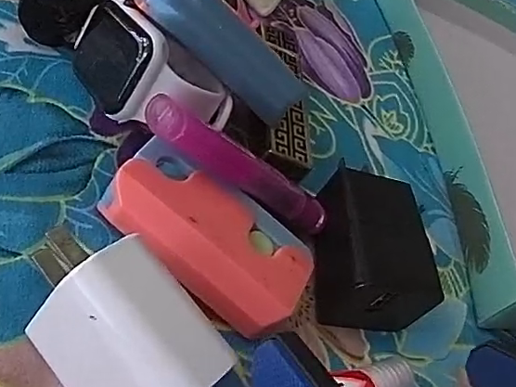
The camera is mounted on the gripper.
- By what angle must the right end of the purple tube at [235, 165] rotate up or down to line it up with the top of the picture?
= Turn it up by 34°
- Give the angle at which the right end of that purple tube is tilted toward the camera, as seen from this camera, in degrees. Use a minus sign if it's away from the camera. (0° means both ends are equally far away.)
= -39
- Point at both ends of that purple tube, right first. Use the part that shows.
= [322, 226] and [145, 107]
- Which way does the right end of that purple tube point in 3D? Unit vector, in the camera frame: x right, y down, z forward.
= (0.64, 0.41, 0.65)
